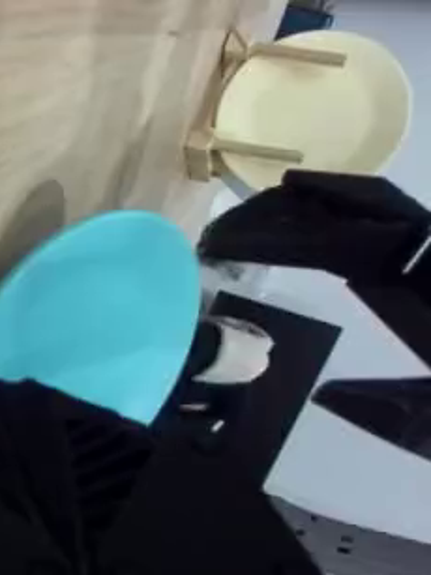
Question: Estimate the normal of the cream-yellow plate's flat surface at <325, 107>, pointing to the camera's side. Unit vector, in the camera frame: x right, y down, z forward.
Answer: [0.15, 0.01, -0.99]

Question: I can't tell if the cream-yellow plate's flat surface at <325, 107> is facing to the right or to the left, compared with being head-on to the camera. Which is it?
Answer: to the right

